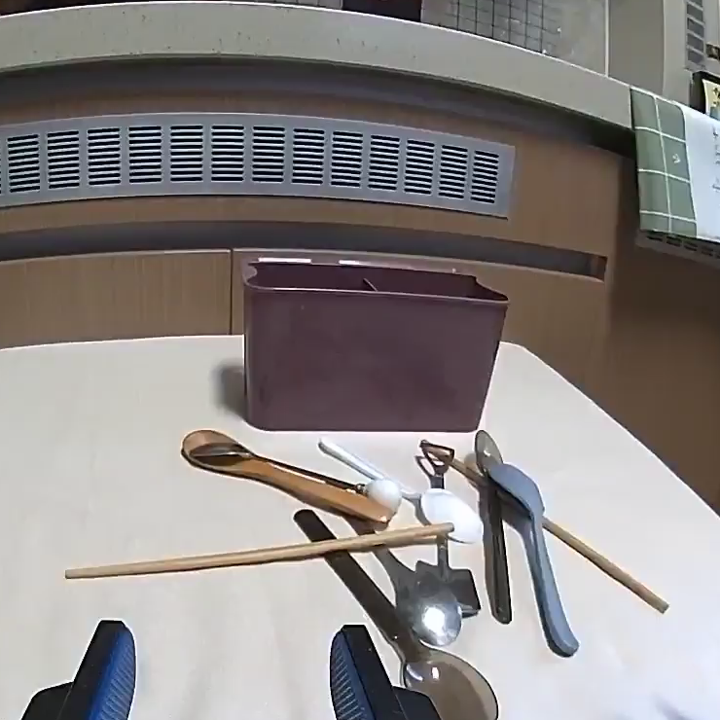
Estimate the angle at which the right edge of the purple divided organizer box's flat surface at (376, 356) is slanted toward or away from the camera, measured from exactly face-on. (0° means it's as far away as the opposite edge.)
Away from the camera by 14 deg
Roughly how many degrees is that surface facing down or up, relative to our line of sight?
Down by 24 deg
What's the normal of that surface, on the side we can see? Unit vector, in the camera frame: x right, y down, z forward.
x=0.21, y=0.40, z=-0.89
